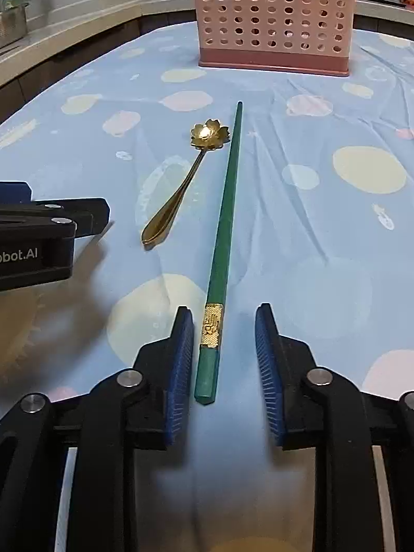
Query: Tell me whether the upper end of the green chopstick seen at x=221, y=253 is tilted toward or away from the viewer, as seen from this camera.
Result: away
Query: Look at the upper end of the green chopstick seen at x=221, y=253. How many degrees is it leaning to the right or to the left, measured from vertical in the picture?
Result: 7° right
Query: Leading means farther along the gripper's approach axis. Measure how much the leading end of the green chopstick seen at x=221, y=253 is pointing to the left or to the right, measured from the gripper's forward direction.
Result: 6° right
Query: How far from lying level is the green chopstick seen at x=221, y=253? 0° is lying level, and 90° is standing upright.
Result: 2°
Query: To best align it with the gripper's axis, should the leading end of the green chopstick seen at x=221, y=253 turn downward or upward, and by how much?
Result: turn it 31° down
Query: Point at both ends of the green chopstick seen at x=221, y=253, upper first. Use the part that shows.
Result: x=240, y=102 and x=202, y=404
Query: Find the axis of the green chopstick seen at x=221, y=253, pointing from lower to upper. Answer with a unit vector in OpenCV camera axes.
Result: x=0.12, y=-0.79, z=0.60
